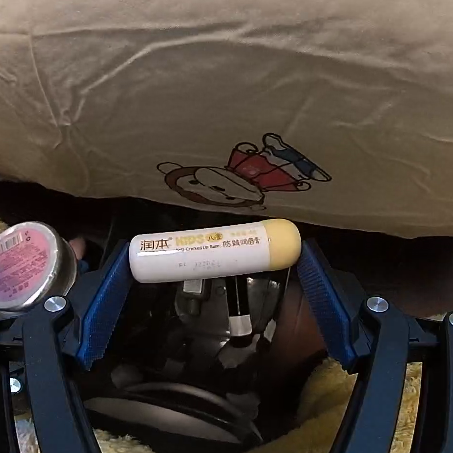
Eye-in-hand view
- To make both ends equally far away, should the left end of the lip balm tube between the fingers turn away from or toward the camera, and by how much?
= turn it 1 deg away from the camera
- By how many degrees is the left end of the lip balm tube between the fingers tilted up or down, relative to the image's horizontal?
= 7 deg down
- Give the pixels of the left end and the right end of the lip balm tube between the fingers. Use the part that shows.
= (x=129, y=261) and (x=300, y=240)
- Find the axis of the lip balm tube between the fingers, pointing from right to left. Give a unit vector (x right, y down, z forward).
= x=-0.99, y=0.13, z=-0.06
